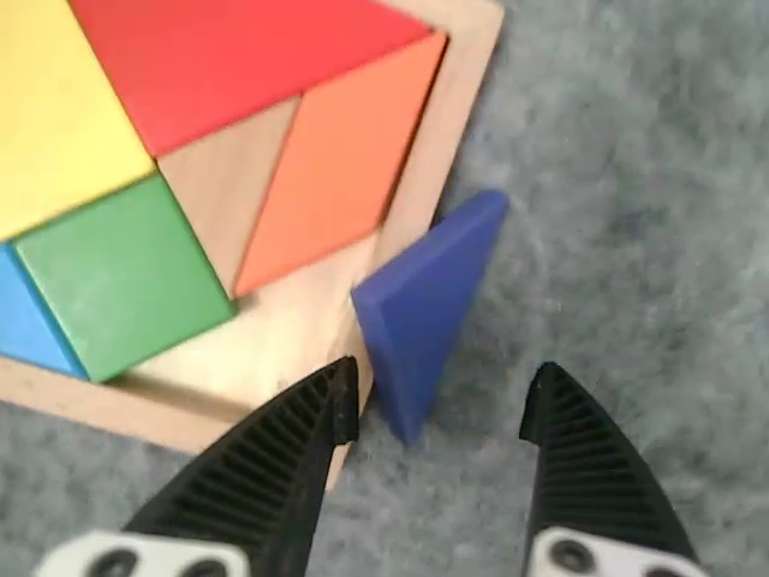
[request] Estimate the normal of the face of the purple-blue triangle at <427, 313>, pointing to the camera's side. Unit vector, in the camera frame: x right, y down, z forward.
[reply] x=0.63, y=0.31, z=-0.71
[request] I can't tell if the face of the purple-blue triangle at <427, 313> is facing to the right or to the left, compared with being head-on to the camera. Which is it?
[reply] to the right
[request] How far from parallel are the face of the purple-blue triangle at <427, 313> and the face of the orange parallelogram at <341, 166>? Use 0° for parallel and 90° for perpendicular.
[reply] 38°
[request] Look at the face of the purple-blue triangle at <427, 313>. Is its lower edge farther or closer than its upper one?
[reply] farther
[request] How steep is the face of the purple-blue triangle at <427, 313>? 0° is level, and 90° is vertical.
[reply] 36°
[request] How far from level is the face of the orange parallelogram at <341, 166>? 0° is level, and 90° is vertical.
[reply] 3°
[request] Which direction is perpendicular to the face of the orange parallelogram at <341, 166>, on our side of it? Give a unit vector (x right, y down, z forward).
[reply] x=0.07, y=0.12, z=-0.99
